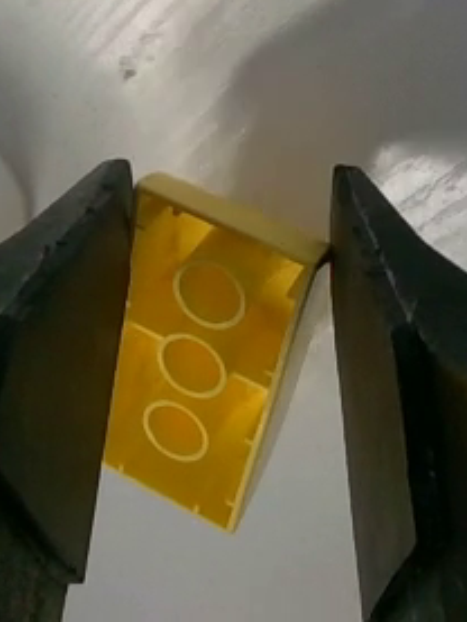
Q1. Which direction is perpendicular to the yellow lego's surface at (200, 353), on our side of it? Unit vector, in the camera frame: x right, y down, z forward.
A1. [-0.29, 0.45, -0.84]

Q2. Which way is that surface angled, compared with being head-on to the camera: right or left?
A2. Left

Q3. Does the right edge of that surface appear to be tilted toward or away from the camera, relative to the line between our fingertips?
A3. Toward

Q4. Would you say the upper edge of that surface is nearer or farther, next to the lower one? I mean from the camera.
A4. Nearer

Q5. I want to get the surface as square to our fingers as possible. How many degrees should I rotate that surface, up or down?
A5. Turn it 37 degrees down

